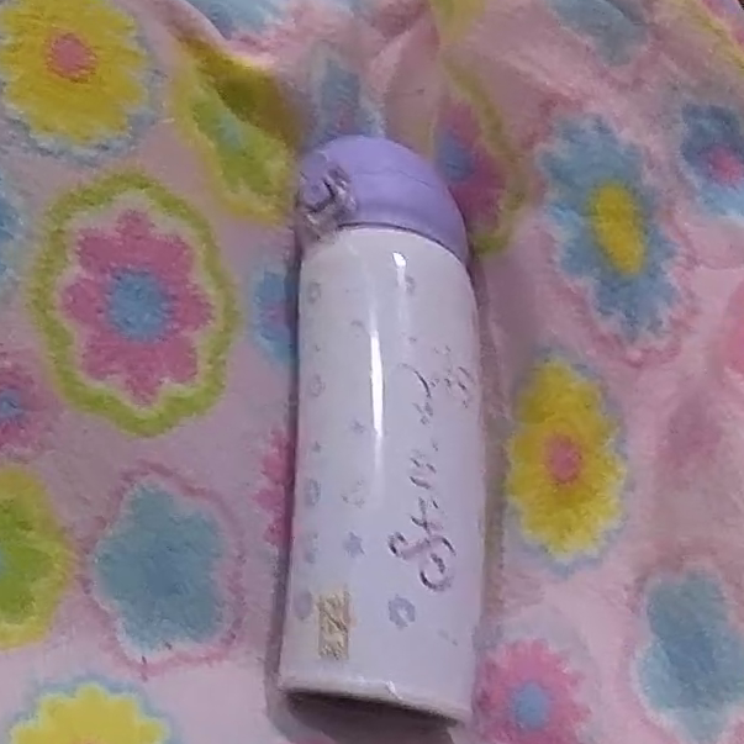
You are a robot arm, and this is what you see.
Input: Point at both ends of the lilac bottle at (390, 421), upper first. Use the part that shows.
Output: (374, 137) and (366, 706)
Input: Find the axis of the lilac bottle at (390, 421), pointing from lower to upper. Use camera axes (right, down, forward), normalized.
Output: [0.06, -0.89, 0.45]
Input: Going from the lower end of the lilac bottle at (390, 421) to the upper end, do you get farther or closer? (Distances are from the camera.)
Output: farther
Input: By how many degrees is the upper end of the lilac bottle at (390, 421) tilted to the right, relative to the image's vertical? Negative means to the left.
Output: 1
